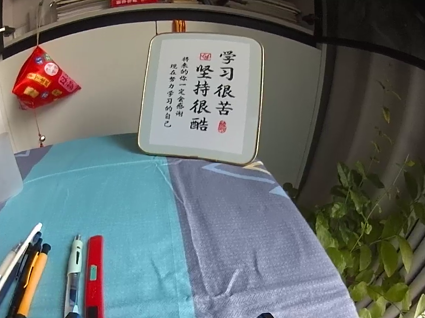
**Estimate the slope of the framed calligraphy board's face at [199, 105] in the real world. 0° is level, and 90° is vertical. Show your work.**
Normal (right, down, forward): (-0.07, -0.05, -1.00)
Up: (0.09, -0.92, -0.39)
Result: 65°

